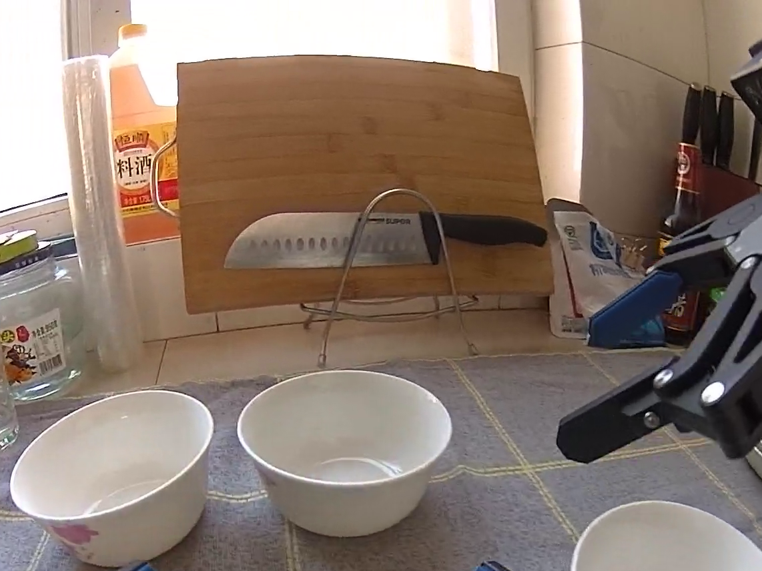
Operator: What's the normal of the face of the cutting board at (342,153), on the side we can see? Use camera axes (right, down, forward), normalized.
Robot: [0.31, -0.14, -0.94]
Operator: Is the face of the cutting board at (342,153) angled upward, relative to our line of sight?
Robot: yes
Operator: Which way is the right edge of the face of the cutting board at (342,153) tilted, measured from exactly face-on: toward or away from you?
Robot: away from me
